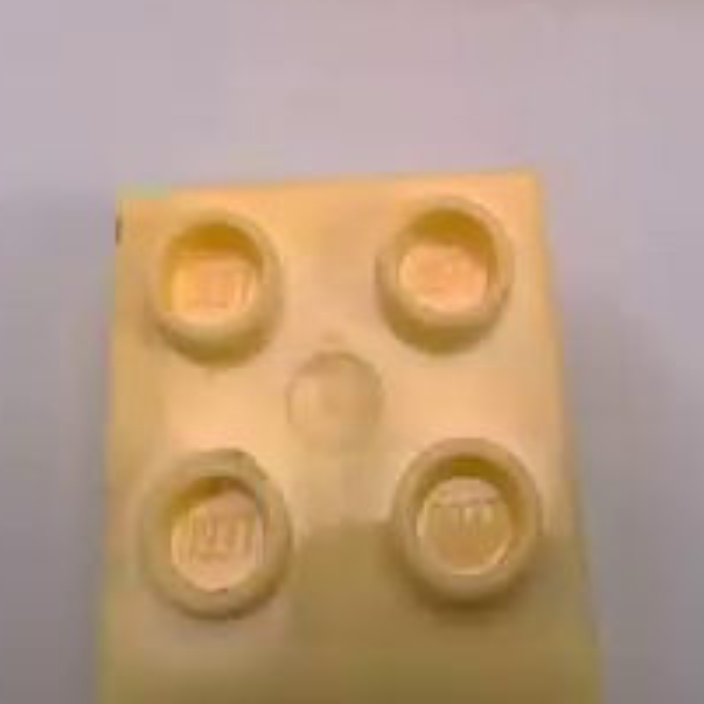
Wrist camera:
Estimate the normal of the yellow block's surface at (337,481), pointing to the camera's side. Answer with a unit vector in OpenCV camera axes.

(0.00, -0.17, -0.99)

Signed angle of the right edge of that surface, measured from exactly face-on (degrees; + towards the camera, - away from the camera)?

1

